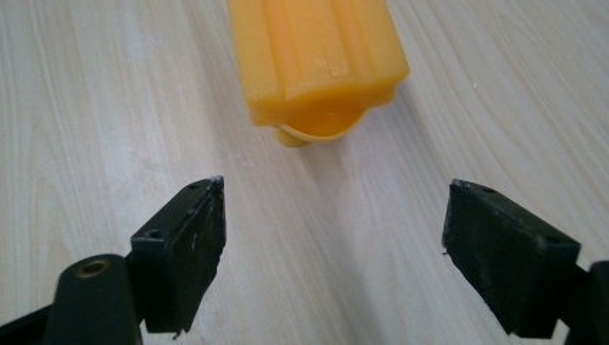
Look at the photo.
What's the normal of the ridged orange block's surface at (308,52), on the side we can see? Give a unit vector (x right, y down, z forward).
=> [0.03, -0.25, -0.97]
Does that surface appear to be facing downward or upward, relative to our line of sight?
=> Up
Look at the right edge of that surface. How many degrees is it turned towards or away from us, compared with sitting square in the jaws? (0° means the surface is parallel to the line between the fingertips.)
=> Away by 1°
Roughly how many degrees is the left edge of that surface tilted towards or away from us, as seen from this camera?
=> Towards by 3°
